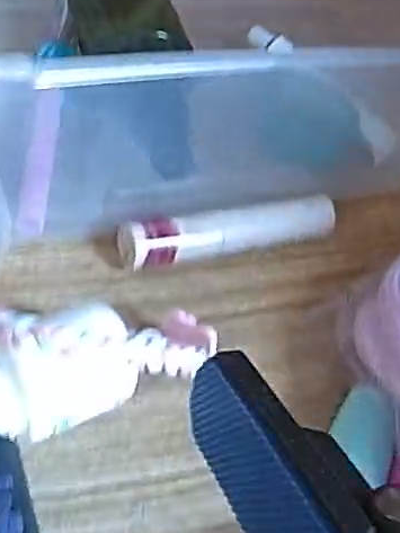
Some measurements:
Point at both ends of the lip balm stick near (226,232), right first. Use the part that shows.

(335,213) and (116,250)

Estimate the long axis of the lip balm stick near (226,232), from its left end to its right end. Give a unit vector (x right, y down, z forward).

x=0.86, y=-0.14, z=0.49

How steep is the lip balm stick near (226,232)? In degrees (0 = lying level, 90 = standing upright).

1 deg

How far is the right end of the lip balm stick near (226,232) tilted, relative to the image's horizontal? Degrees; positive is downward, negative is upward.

-9

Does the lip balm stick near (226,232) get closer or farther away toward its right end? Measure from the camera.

Farther away

